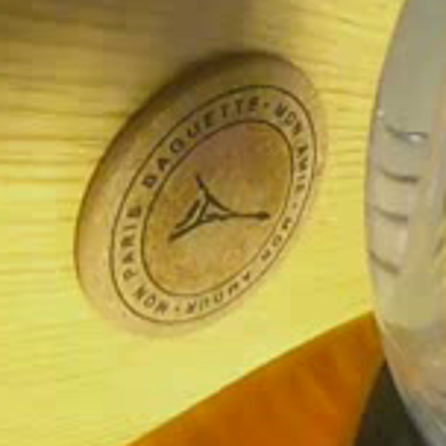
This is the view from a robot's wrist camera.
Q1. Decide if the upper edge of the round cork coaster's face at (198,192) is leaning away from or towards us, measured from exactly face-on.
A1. towards us

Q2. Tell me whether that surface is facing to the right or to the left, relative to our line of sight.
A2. to the right

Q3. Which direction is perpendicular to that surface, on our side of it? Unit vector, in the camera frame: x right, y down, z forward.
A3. x=0.73, y=0.40, z=-0.55

